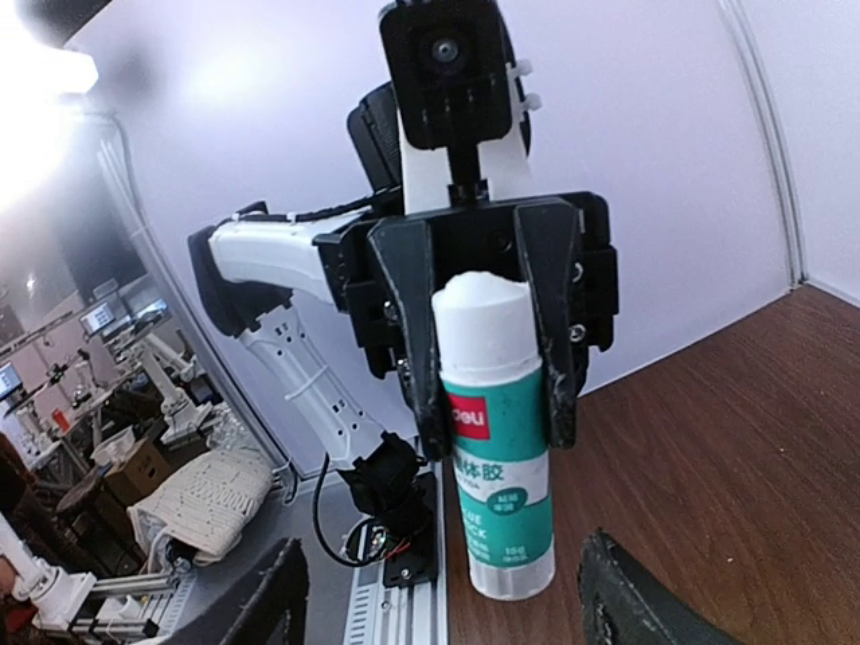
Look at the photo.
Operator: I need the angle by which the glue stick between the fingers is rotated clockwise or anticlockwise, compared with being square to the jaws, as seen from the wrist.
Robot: 8° anticlockwise
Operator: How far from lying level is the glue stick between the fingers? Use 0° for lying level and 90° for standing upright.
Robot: 73°
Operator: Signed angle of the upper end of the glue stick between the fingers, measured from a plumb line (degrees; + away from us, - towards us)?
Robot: 7
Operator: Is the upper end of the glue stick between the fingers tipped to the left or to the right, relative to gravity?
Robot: to the right
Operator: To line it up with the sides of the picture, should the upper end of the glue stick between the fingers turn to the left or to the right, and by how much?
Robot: turn it 8° to the right
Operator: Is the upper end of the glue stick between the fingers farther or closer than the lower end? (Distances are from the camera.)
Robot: closer
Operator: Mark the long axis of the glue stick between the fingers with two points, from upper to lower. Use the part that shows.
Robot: (473, 271) and (517, 599)
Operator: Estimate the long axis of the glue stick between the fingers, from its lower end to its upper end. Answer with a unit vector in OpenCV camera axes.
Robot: x=-0.17, y=-0.96, z=-0.21
